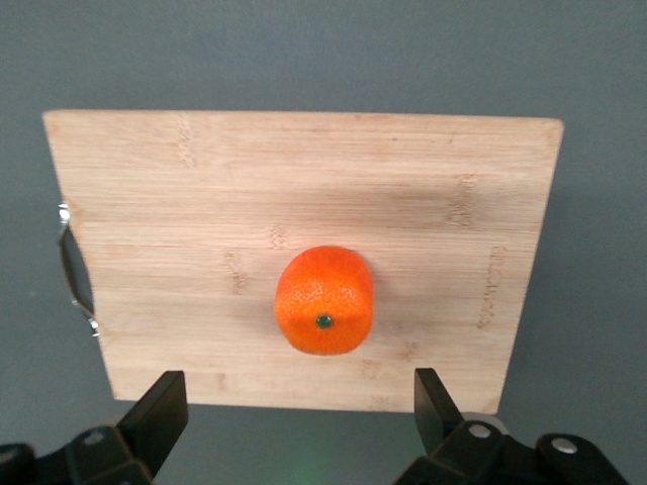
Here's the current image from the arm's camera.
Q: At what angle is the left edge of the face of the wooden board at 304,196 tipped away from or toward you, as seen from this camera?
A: away by 6 degrees
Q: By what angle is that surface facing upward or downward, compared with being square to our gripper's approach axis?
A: down by 17 degrees
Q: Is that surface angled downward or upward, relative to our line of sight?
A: down
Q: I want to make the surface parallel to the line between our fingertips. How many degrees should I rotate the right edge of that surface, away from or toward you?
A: turn it away from me by 3 degrees
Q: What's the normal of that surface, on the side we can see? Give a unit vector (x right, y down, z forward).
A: (-0.05, 0.36, -0.93)
